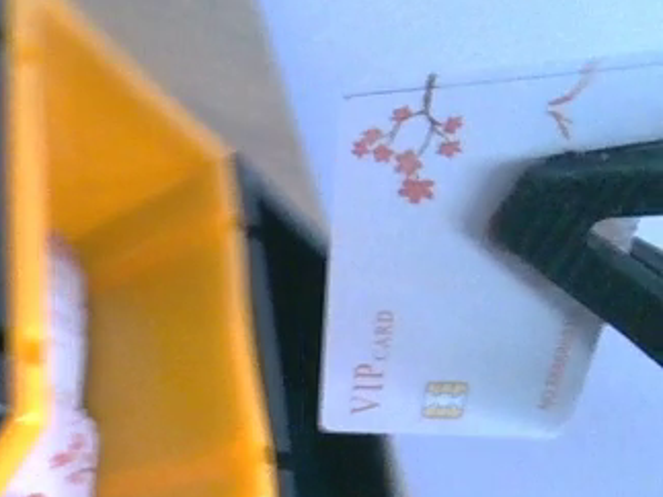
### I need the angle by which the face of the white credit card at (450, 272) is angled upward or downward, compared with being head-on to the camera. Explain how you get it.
Normal (right, down, forward): x=0.06, y=0.45, z=-0.89
Result: 29° down

